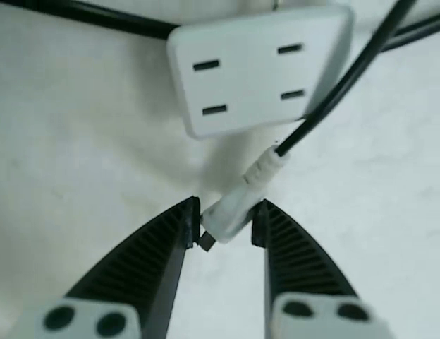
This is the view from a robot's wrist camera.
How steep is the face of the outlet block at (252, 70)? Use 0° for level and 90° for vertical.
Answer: 2 degrees
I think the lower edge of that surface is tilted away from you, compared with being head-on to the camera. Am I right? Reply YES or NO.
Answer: YES
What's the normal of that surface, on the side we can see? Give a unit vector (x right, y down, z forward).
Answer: [0.01, 0.50, -0.86]
